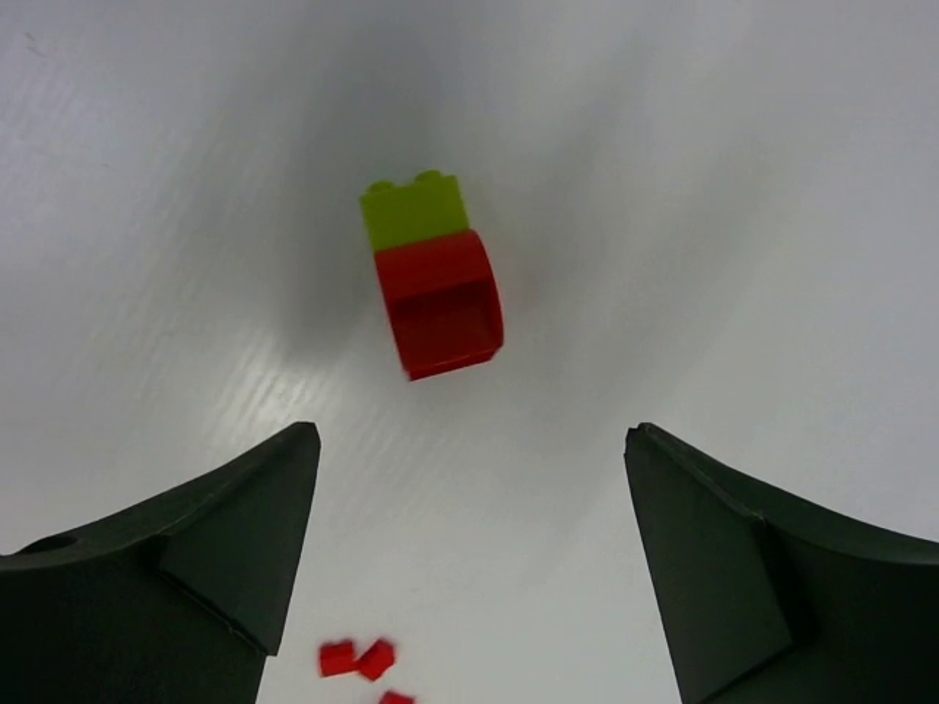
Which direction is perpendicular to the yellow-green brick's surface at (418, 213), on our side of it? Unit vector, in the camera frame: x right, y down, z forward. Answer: (0.09, -0.31, -0.95)
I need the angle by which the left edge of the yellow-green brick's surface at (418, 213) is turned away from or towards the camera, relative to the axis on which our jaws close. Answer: 6 degrees towards
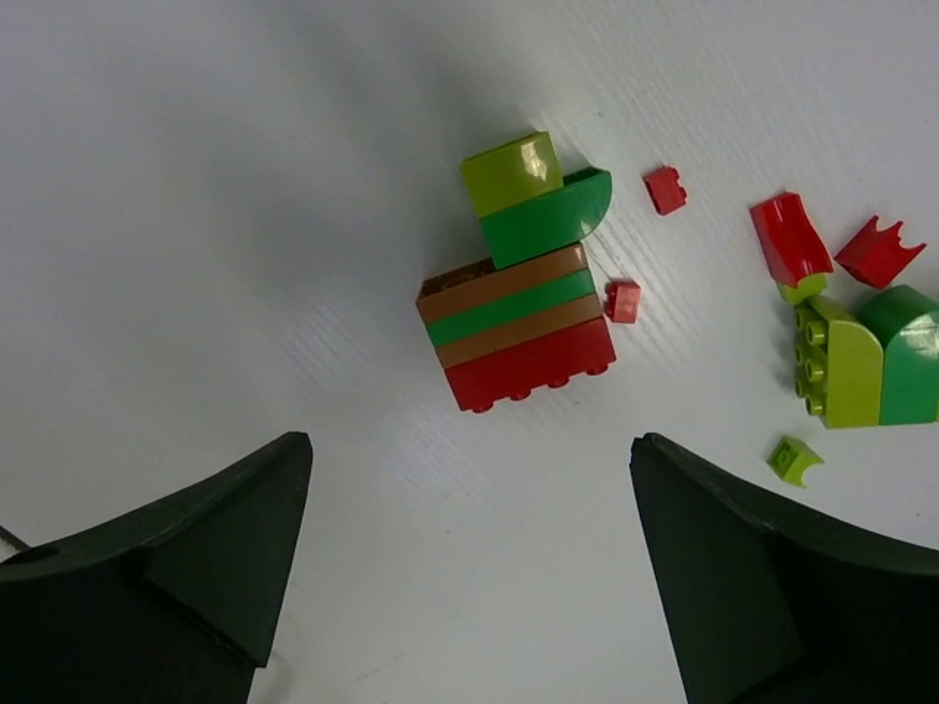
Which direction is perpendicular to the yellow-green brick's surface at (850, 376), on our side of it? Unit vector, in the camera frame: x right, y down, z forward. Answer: (-0.26, 0.37, -0.89)
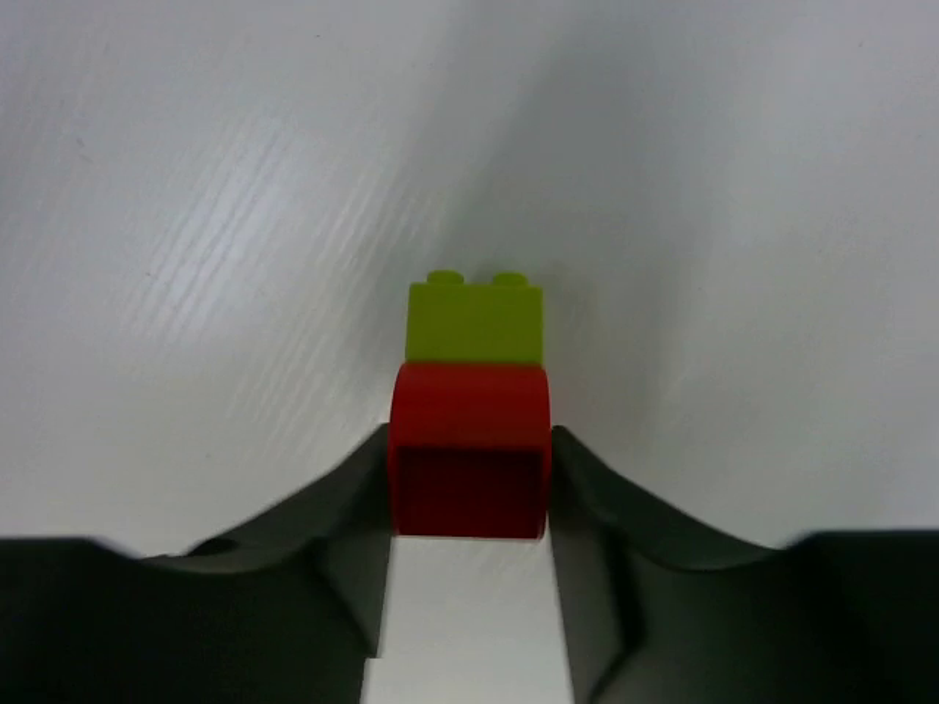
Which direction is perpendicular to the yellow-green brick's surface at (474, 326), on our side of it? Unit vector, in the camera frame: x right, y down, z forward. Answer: (-0.02, -0.24, -0.97)
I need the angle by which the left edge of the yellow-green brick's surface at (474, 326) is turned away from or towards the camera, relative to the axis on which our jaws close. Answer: 1 degree away
